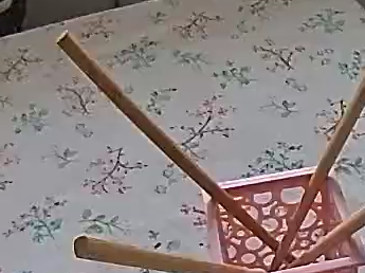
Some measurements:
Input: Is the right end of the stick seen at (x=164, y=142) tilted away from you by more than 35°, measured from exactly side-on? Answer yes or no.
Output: no
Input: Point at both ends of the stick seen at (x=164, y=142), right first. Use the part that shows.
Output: (x=275, y=245) and (x=60, y=35)
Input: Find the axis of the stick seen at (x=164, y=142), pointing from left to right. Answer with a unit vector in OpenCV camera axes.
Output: (0.66, 0.63, 0.41)
